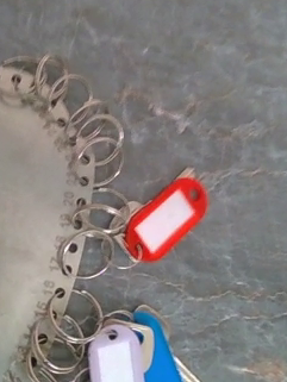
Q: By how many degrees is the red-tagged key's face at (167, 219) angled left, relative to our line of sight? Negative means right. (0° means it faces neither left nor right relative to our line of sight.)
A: -30
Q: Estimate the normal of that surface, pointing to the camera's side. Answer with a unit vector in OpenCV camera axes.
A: (0.45, -0.18, -0.87)
